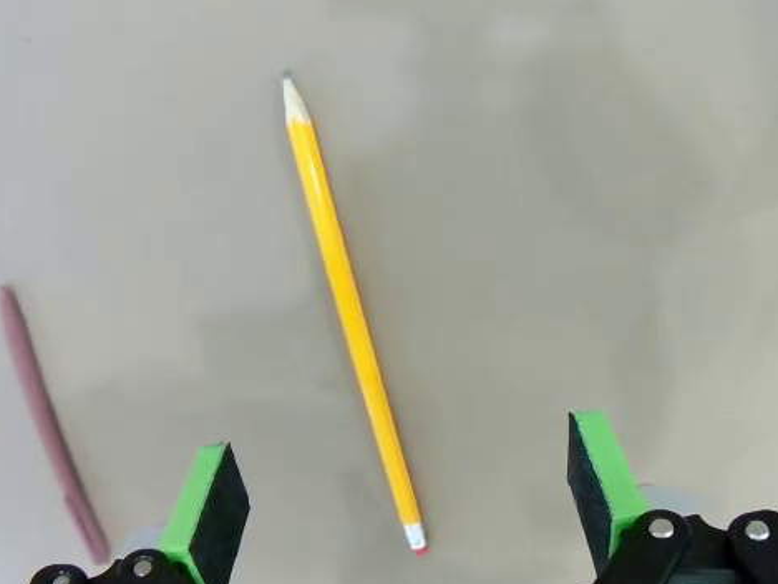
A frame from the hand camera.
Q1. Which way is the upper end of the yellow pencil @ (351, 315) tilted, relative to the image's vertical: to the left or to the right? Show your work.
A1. Ends: upper (285, 75); lower (422, 553)
Result: To the left

